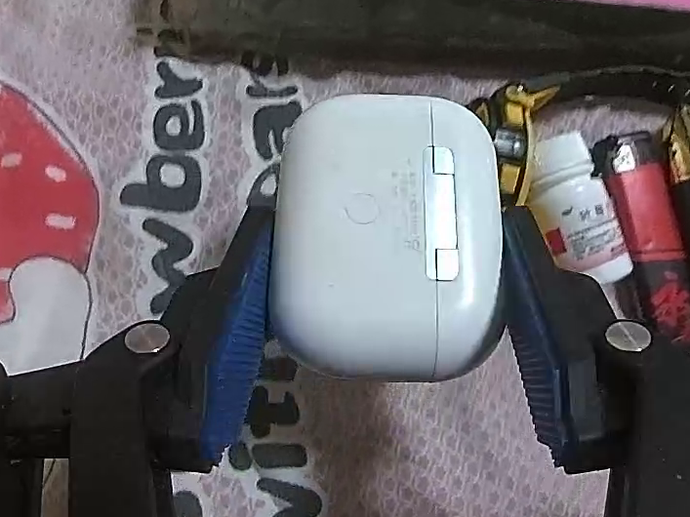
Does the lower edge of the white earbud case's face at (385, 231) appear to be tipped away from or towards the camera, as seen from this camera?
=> Towards the camera
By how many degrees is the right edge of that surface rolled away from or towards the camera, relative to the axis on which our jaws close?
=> Towards the camera by 1°
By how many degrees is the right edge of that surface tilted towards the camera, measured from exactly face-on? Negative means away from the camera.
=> 1
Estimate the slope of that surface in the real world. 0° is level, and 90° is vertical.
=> 11°
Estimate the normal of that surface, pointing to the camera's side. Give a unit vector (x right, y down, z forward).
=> x=-0.08, y=-0.25, z=-0.96
